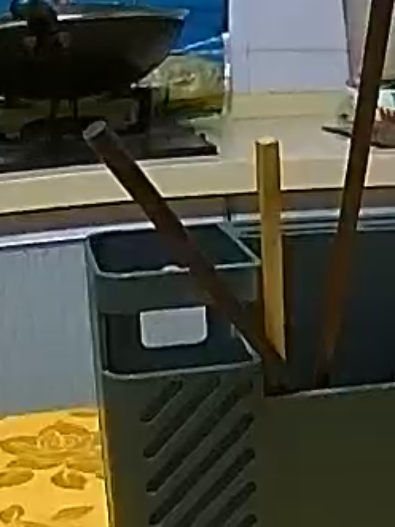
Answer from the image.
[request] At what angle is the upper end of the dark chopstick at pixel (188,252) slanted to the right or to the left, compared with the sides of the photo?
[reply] Left by 37°.
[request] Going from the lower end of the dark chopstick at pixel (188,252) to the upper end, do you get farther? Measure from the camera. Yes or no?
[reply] No.
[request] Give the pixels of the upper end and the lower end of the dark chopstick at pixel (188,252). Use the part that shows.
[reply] (90,125) and (285,380)
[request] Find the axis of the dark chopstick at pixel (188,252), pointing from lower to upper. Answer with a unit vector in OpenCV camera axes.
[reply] (-0.49, -0.65, -0.58)
